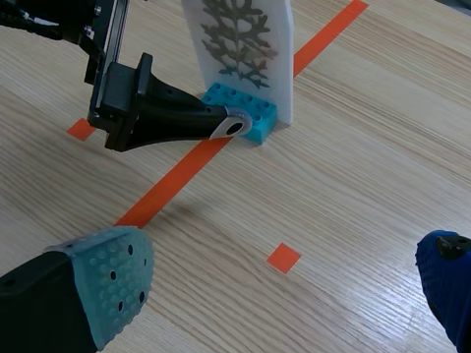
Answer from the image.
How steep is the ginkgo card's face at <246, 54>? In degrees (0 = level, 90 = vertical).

87 degrees

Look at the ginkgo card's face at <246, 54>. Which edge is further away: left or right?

the left edge

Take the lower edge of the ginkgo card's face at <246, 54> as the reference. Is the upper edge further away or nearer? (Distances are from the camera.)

nearer

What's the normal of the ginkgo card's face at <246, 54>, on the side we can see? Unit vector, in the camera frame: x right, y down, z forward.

x=-0.42, y=0.79, z=-0.44

